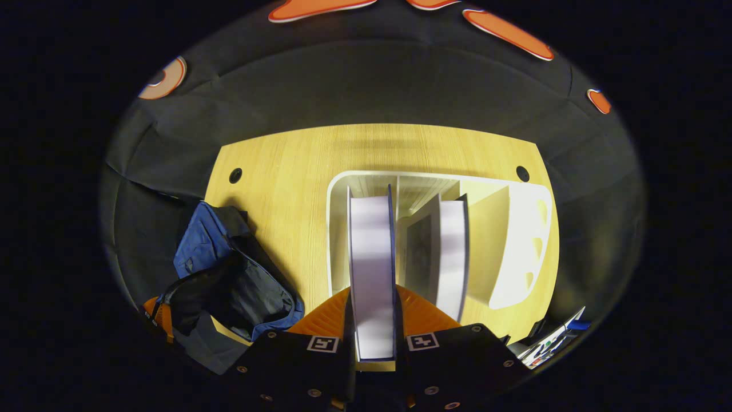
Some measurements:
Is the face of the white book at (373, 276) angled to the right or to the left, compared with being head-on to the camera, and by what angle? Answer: 3 degrees to the right.
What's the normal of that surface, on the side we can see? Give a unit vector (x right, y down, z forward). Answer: [0.01, -0.40, -0.92]
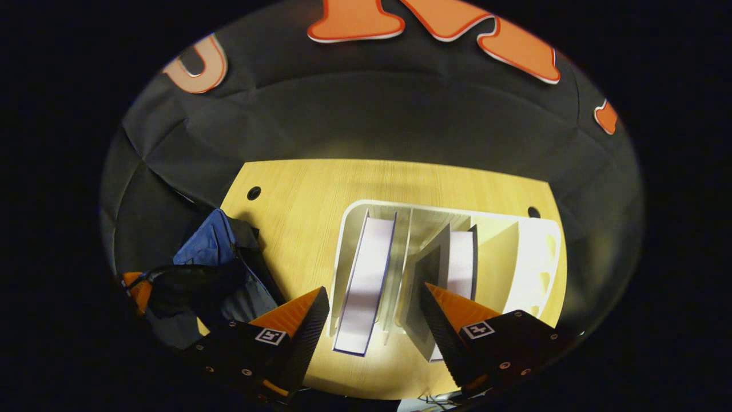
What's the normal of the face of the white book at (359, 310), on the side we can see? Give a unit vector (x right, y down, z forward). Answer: [-0.12, -0.49, -0.86]
